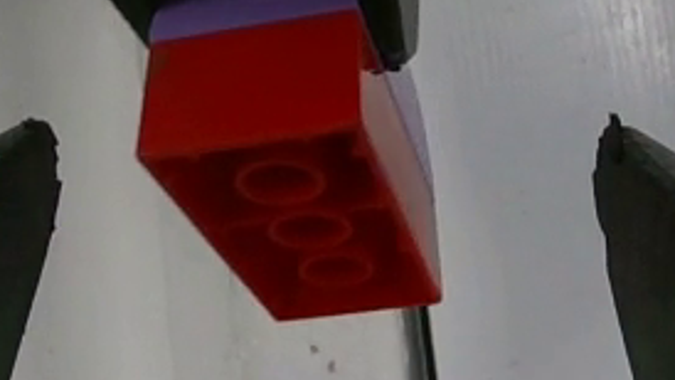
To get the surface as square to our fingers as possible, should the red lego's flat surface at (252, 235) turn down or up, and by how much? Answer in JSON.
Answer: {"turn": "up", "degrees": 2}
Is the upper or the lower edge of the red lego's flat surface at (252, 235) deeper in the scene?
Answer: The lower edge
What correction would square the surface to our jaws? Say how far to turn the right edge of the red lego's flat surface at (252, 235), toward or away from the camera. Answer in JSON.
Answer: {"turn": "toward", "degrees": 3}
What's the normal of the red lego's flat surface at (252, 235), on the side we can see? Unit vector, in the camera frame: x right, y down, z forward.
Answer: x=0.04, y=0.88, z=-0.47
